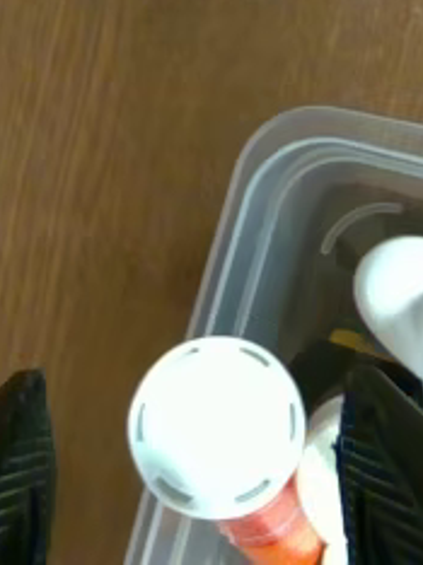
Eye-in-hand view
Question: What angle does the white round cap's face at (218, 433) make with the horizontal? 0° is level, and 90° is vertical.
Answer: 9°

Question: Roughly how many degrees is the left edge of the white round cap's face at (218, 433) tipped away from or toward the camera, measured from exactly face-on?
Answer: away from the camera by 8°

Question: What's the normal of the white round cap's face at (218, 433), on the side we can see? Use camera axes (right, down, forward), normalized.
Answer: x=-0.14, y=0.01, z=-0.99

